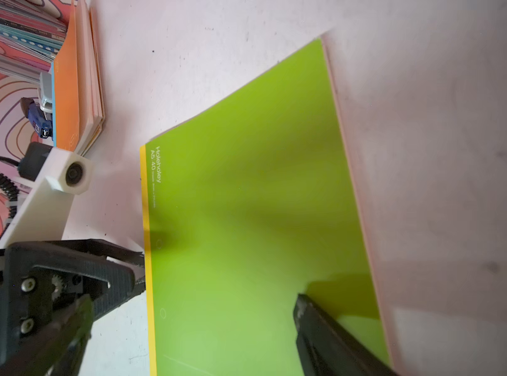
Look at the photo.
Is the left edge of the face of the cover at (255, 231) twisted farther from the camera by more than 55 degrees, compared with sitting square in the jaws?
No

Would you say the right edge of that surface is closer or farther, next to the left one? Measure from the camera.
Closer

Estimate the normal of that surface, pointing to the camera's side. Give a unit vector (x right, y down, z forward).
(-0.48, -0.04, -0.88)

